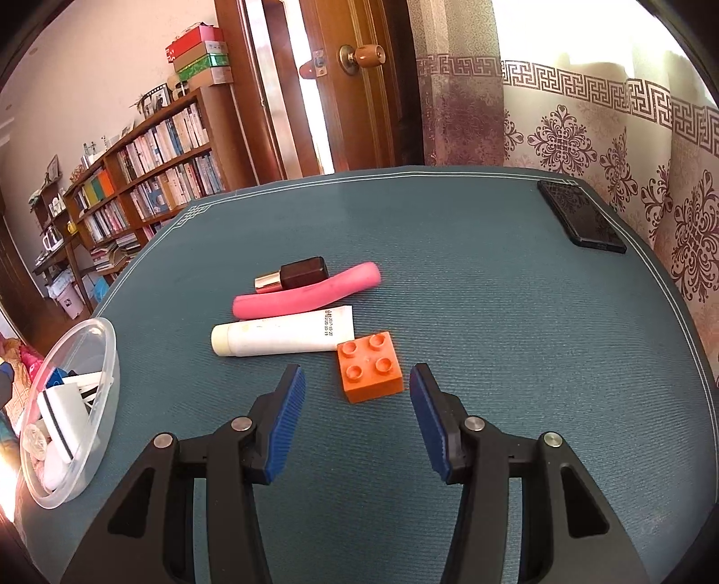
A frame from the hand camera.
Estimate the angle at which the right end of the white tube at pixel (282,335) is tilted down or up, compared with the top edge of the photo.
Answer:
up by 7°
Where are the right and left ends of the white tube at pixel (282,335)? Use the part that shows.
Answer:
(354,326) and (211,343)
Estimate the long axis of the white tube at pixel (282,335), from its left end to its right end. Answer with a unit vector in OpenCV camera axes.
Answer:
x=0.99, y=-0.14, z=0.04
